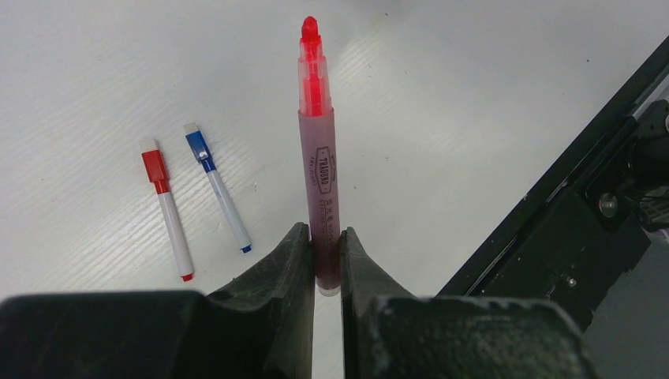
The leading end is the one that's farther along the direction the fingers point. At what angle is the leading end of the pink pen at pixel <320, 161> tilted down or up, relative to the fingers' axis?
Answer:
up by 69 degrees
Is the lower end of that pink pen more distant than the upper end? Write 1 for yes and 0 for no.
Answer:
1
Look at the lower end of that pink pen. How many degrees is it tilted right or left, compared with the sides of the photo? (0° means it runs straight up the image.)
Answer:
right by 4 degrees
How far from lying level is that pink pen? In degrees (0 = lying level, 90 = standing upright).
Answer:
31 degrees
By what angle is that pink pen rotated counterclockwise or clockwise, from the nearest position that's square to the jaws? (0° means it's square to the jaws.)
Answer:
counterclockwise by 2 degrees
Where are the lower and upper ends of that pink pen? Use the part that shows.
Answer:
<330, 295> and <309, 16>
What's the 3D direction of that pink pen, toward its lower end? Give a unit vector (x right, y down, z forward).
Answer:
x=0.05, y=0.87, z=0.49
